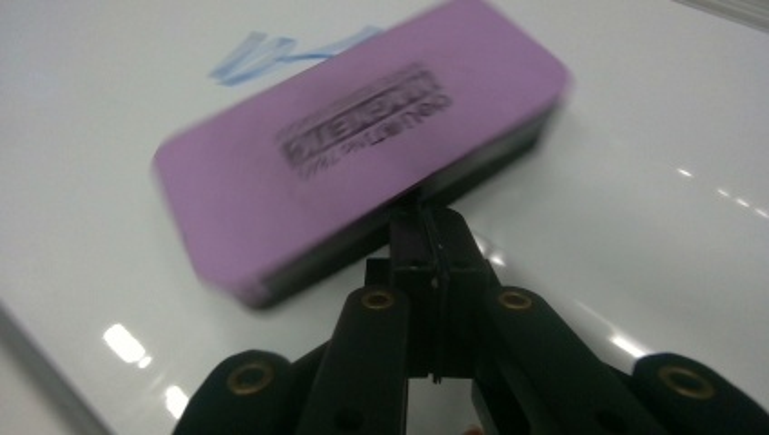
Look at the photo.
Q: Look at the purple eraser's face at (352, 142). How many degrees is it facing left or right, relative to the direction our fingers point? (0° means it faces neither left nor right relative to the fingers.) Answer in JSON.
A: {"direction": "left", "degrees": 4}
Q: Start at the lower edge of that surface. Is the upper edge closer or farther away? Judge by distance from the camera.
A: farther away
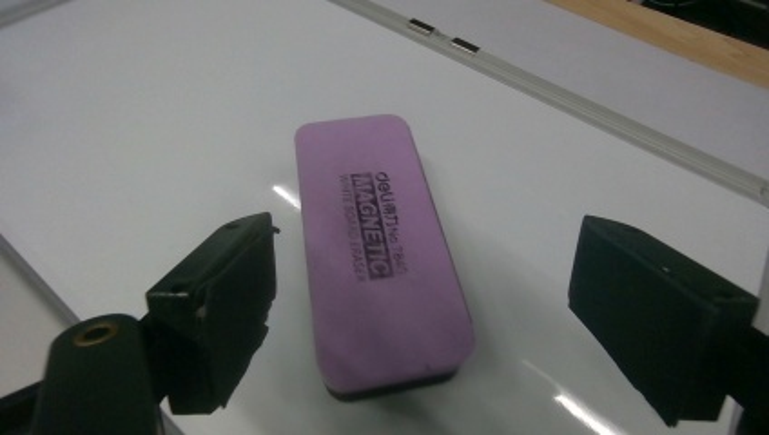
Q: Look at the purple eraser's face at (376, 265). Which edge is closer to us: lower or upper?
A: the lower edge
